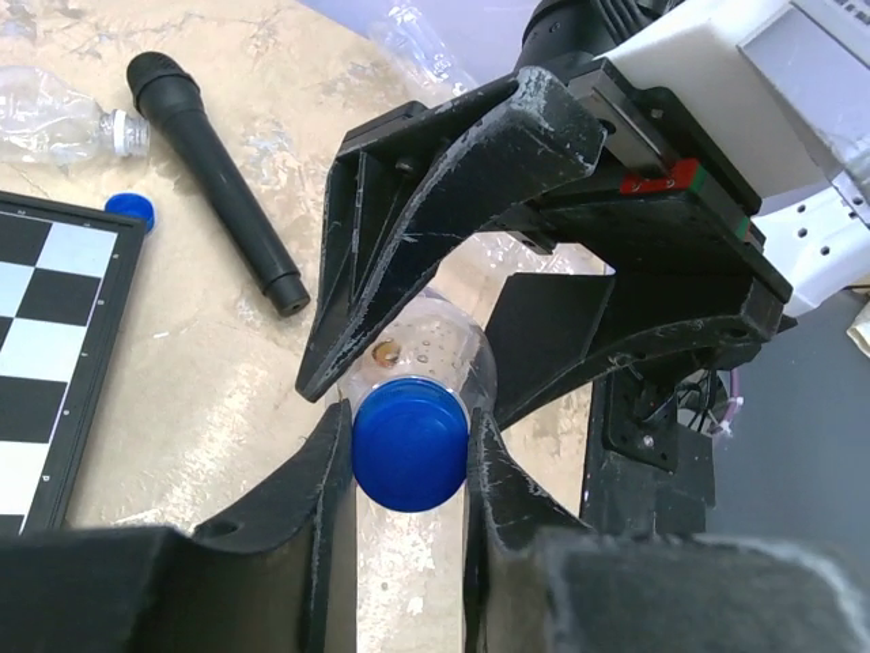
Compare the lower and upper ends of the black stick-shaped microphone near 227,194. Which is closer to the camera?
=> the lower end
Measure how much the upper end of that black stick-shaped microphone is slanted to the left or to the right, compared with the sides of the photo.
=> to the left by 32 degrees
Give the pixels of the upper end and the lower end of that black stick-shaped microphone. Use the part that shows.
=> 139,54 and 299,310
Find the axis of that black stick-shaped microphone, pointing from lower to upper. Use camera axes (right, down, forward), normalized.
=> (-0.55, -0.82, 0.17)
